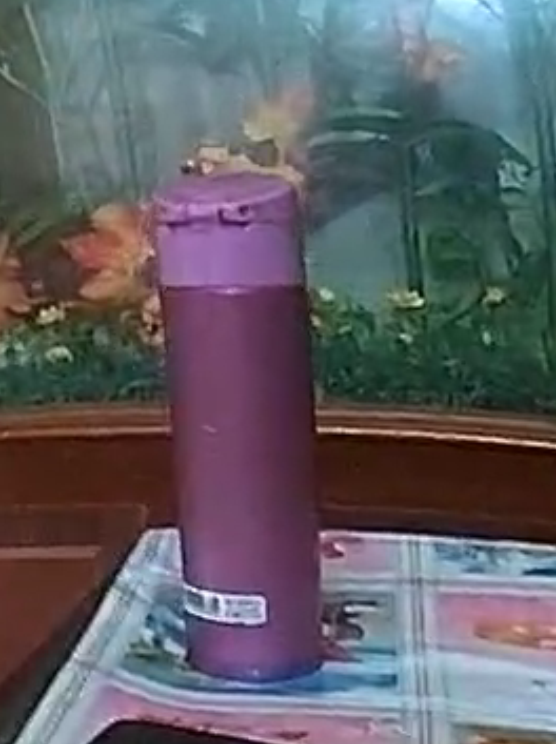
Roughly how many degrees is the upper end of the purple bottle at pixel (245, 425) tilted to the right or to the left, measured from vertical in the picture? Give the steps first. Ends: upper (225, 171); lower (253, 682)
Result: 3 degrees left
